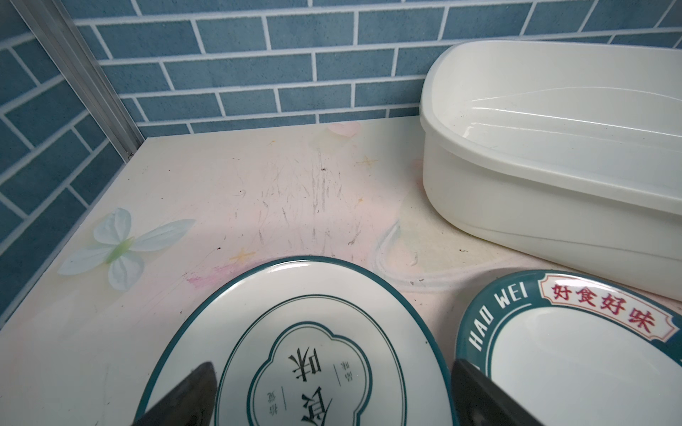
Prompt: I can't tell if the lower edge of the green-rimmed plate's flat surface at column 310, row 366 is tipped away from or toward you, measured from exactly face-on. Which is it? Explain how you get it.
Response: Normal (right, down, forward): [-0.01, -0.70, -0.71]
Result: toward

